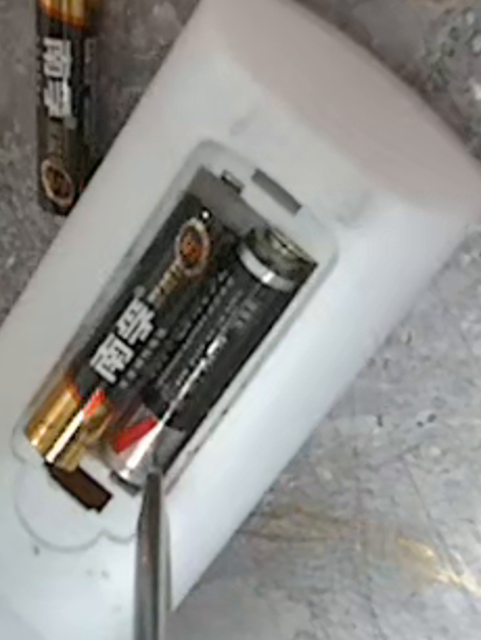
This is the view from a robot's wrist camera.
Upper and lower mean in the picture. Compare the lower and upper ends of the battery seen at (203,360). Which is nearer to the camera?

Upper.

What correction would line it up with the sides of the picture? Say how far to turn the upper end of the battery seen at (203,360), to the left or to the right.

Turn it 36 degrees left.

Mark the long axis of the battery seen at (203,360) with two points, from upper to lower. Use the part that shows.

(288,242) and (118,477)

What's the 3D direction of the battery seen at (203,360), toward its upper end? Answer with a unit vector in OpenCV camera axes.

x=0.57, y=-0.74, z=-0.36

